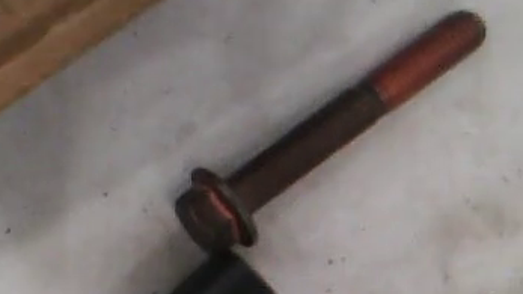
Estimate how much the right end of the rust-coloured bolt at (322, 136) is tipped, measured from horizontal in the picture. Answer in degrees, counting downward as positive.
-36
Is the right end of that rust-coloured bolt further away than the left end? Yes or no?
yes
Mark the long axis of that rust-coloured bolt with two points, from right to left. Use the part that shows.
(481, 20) and (189, 234)
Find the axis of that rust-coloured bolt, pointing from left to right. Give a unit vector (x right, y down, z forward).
[0.75, -0.55, 0.35]
